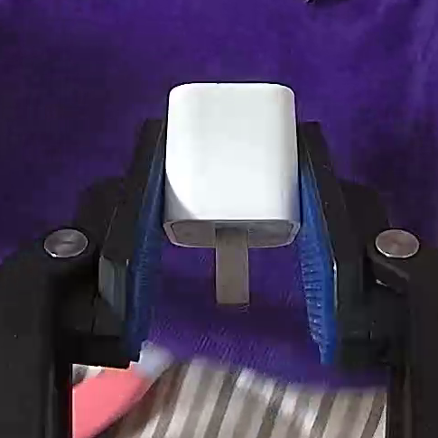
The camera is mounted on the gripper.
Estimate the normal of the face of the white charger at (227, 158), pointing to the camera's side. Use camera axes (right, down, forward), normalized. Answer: (-0.13, -0.17, -0.98)
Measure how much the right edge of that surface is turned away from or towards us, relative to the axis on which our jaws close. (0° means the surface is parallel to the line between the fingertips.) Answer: Towards by 6 degrees.
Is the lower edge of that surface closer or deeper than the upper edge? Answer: Closer.
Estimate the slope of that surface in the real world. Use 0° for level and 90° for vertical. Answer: 2 degrees.
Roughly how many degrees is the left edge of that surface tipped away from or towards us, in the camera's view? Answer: Away by 7 degrees.
